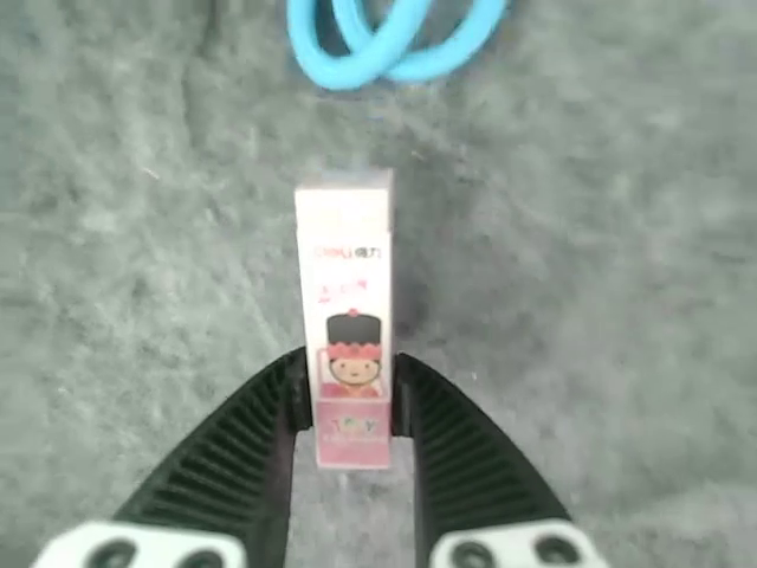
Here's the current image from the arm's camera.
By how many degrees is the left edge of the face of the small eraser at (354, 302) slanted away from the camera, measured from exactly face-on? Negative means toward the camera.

3

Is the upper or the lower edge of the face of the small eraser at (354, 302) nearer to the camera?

Upper.

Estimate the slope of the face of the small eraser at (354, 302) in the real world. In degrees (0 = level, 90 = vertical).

4°.

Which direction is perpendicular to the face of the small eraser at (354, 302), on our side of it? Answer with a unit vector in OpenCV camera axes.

[0.00, 0.47, -0.88]

